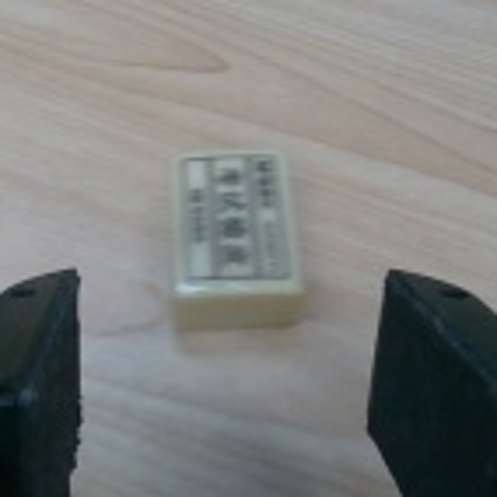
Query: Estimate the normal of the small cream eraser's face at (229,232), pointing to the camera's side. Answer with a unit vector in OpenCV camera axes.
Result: (0.05, -0.54, -0.84)
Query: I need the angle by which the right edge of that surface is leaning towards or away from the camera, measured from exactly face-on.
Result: Away by 2 degrees
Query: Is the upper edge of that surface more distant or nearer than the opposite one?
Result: More distant
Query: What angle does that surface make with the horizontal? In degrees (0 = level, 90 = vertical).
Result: 2 degrees
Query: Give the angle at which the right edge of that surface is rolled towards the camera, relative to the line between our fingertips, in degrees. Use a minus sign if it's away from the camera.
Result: 4
